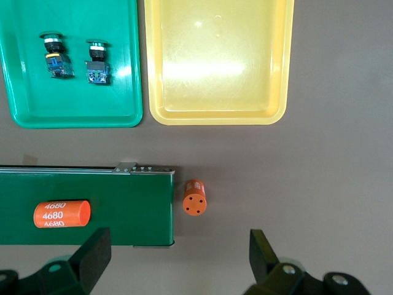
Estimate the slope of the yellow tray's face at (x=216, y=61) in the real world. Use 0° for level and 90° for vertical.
1 degree
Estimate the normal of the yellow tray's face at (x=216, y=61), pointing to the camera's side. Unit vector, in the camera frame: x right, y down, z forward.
[0.02, 0.23, -0.97]
